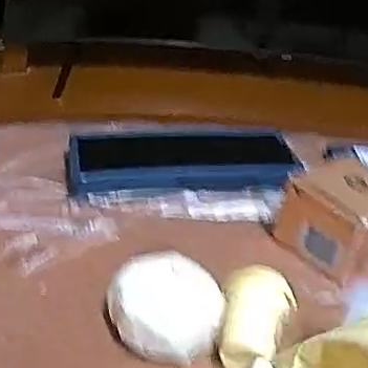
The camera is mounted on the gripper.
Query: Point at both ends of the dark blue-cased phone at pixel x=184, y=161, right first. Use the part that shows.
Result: x=303, y=162 and x=65, y=165
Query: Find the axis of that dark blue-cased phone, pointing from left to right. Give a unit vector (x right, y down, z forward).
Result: [0.98, 0.01, 0.22]
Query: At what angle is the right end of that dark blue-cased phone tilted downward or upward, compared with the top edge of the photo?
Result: 1 deg up
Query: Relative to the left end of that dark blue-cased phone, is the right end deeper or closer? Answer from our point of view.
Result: deeper
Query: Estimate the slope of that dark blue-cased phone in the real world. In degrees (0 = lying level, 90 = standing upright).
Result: 1 deg
